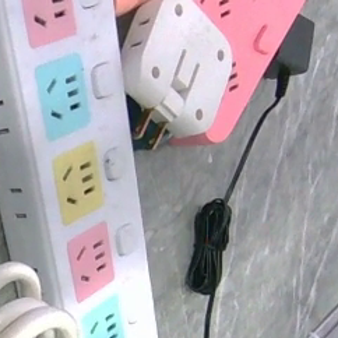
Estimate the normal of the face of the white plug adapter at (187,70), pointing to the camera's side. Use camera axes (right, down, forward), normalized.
[0.80, -0.08, -0.59]
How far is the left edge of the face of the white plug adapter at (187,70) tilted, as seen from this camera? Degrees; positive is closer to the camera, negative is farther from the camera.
55
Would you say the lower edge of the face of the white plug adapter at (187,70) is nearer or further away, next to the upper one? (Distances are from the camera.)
nearer
